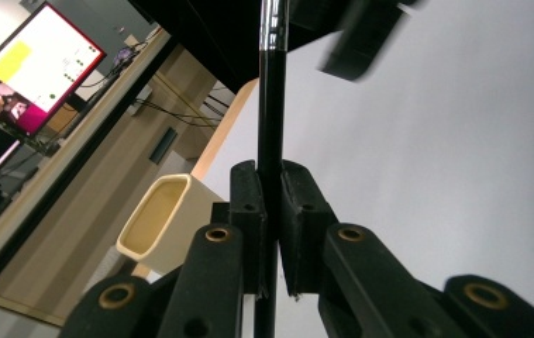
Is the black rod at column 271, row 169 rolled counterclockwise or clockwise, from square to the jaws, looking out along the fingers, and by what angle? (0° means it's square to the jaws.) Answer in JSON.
{"direction": "none", "degrees": 0}

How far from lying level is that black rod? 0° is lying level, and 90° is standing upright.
39 deg

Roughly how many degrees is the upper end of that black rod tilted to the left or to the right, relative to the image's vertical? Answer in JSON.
{"direction": "right", "degrees": 1}

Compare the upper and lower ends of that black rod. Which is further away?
lower

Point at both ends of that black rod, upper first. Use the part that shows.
column 273, row 0 and column 269, row 337

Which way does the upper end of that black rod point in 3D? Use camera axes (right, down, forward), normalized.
[0.01, -0.99, -0.11]

